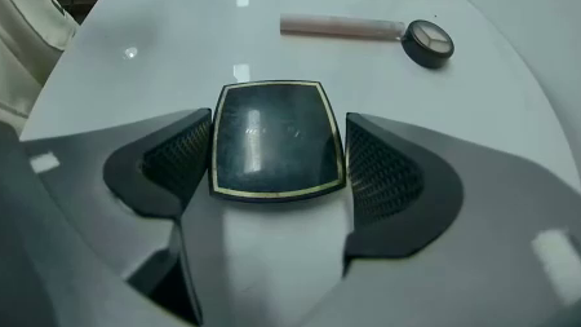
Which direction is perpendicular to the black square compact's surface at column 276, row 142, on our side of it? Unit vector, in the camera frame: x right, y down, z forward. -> x=0.07, y=-0.25, z=-0.96
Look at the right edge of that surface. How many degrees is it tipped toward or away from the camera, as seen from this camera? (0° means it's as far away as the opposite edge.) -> away by 1 degree
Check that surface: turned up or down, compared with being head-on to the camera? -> up
